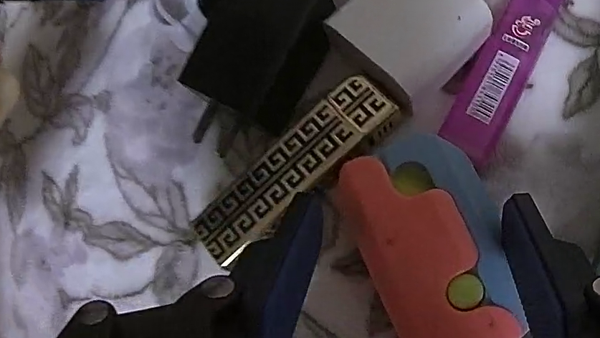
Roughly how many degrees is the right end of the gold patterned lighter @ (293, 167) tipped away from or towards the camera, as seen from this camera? 4° towards the camera
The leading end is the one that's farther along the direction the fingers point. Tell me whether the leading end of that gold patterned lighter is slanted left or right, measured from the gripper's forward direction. right
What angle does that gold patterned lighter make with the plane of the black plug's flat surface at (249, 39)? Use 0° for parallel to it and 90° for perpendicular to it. 5°
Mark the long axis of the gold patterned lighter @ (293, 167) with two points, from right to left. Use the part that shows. (383, 84) and (206, 249)
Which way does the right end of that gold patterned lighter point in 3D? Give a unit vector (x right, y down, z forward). x=0.73, y=-0.68, z=-0.06
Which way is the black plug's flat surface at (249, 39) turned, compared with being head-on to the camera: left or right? left
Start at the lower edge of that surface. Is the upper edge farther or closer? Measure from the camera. farther
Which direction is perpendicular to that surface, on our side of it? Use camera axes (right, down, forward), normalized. x=-0.33, y=-0.14, z=-0.94
